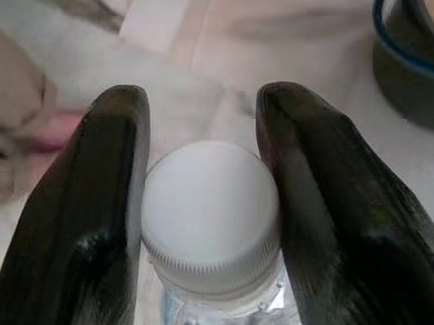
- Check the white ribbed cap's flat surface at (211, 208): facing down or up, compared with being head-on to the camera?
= Up
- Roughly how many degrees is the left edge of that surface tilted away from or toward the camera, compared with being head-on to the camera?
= 4 degrees away
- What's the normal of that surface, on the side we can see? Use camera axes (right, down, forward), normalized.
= x=-0.06, y=-0.56, z=-0.83
